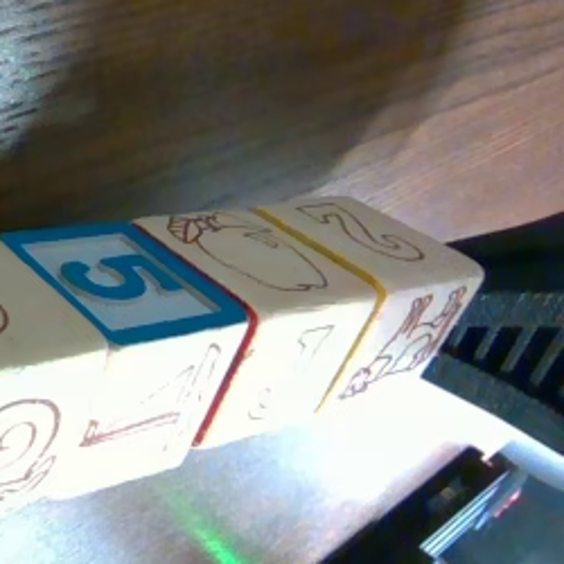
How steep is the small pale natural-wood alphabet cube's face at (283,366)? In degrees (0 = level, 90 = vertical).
7 degrees
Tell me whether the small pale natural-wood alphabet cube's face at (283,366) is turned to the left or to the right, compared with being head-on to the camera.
right
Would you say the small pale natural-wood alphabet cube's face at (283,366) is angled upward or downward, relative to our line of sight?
down
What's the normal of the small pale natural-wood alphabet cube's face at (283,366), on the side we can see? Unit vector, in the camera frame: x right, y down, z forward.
x=0.74, y=0.51, z=-0.44
